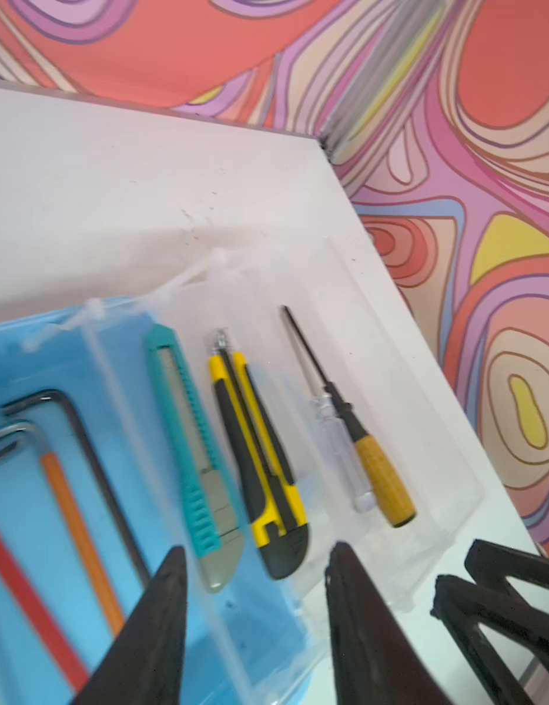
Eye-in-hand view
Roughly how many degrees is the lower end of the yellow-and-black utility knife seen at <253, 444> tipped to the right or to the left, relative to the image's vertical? to the right by 19 degrees
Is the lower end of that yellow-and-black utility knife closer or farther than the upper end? closer
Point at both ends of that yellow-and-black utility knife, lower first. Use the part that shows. <296, 572> and <215, 331>
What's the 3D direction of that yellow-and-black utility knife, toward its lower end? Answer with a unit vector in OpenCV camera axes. x=0.36, y=0.87, z=-0.34
